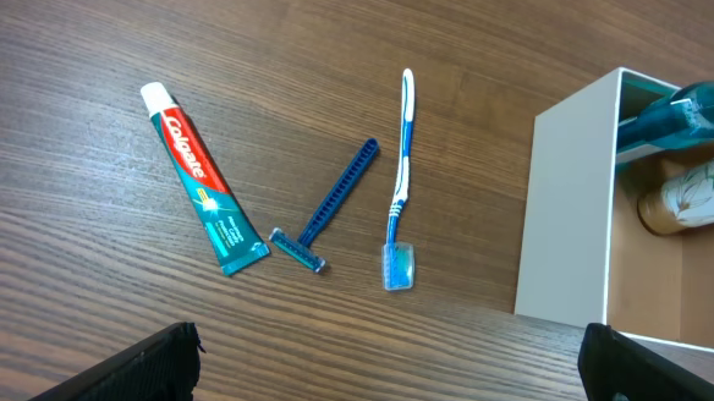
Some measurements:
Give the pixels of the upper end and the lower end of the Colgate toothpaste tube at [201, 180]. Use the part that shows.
[151, 83] and [247, 266]
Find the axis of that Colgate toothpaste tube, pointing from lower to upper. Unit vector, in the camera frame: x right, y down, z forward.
(-0.46, -0.89, 0.00)
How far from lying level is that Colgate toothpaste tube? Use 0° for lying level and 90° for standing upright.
4°
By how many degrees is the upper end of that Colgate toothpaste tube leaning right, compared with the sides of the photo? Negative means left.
-28
